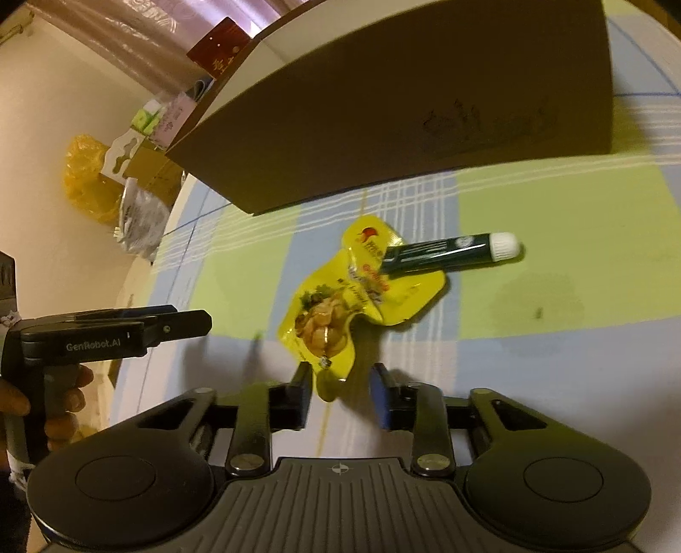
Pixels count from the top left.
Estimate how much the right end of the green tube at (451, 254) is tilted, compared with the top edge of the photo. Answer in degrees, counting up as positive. 8
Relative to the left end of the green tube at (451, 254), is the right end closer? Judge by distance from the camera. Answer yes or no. Yes
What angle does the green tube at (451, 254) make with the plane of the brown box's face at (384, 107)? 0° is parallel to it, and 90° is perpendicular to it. 5 deg
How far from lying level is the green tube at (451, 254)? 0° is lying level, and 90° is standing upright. 1 deg
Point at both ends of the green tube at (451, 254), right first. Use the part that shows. (522, 244) and (379, 264)
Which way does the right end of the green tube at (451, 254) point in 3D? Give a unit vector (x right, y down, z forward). x=0.81, y=-0.12, z=-0.57
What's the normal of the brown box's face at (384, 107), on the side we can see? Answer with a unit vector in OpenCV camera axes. x=-0.21, y=0.92, z=-0.34
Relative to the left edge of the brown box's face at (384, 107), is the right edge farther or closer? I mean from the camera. Closer
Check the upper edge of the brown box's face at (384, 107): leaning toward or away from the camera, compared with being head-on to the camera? Toward
